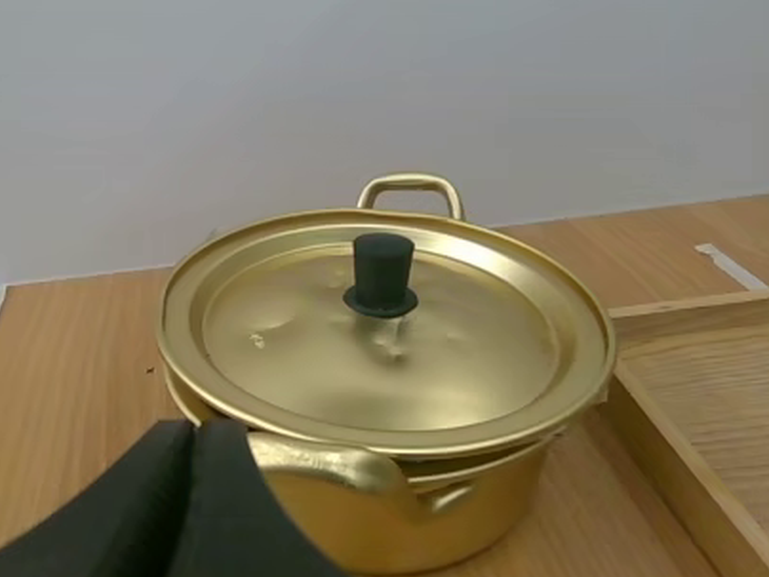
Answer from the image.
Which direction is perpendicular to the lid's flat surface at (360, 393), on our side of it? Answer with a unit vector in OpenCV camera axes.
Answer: (0.04, -0.86, -0.51)
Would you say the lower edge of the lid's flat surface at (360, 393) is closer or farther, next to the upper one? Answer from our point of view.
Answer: Closer.
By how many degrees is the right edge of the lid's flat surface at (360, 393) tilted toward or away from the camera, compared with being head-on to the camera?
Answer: Away by 3°.
